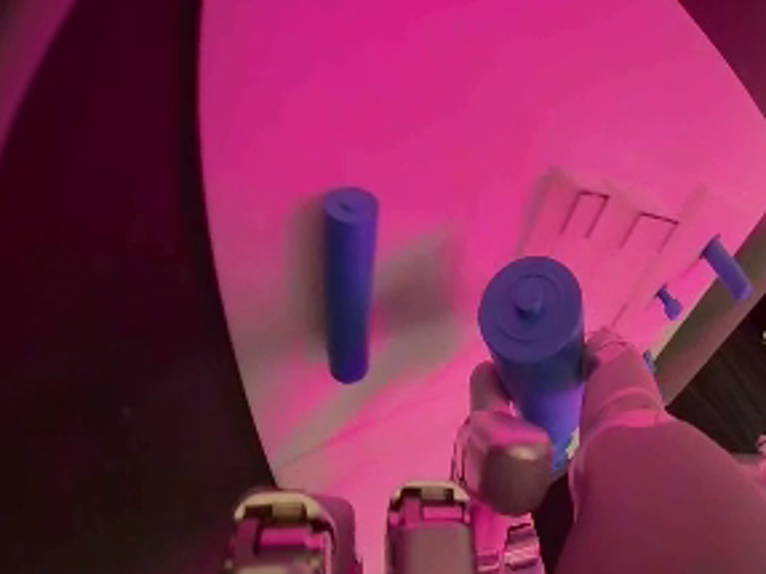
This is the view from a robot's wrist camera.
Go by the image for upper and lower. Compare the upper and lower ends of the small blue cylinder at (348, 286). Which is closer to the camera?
The upper end
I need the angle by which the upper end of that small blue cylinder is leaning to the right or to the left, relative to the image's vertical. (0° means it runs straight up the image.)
To the right by 1°
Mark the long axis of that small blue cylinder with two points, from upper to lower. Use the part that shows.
(352, 188) and (349, 382)
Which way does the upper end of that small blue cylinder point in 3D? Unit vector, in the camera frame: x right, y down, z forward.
(0.07, -0.81, -0.59)
